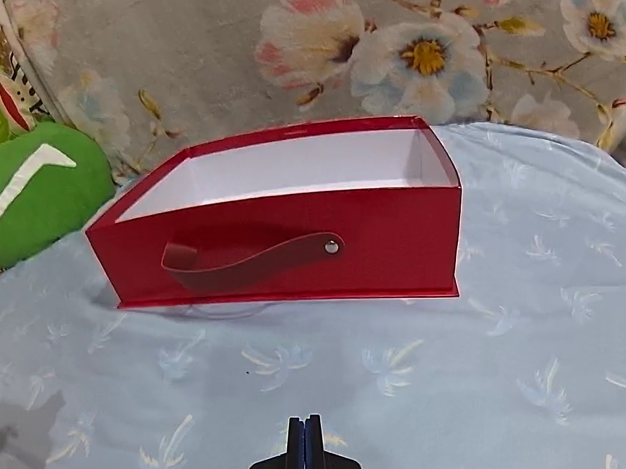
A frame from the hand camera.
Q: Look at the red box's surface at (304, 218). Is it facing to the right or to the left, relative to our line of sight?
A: To the left
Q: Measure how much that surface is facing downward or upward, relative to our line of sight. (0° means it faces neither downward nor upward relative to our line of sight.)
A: 28° downward
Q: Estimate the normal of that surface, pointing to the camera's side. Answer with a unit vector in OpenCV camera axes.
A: [-0.14, 0.50, -0.86]
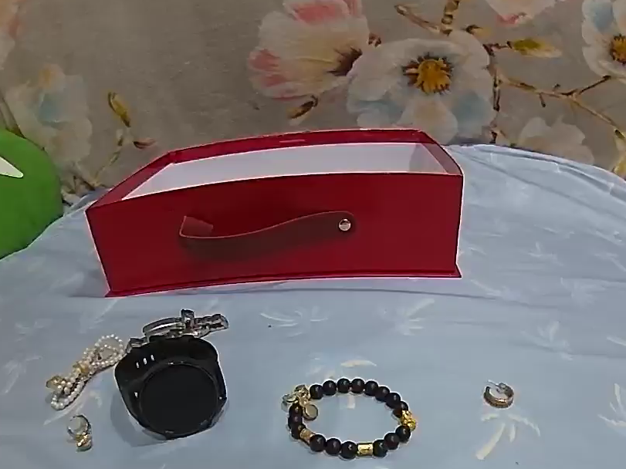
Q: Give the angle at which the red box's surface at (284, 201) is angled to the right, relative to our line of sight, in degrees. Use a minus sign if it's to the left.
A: -7
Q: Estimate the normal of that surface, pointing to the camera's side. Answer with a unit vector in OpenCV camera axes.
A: [-0.06, 0.36, -0.93]
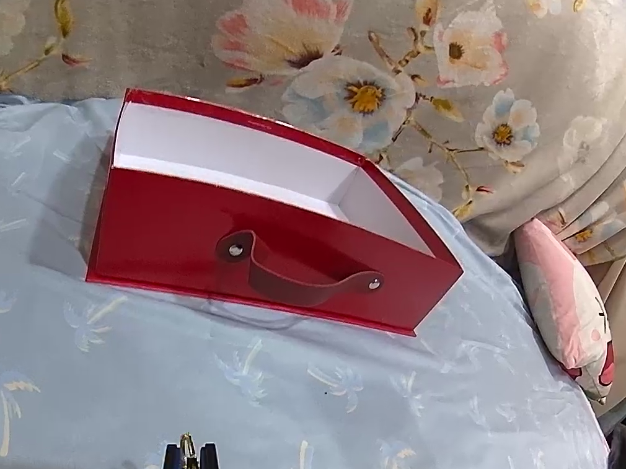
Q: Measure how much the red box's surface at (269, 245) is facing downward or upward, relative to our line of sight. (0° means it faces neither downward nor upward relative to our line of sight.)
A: 37° downward
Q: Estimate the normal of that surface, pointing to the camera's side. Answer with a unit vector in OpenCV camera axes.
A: [0.30, 0.57, -0.77]
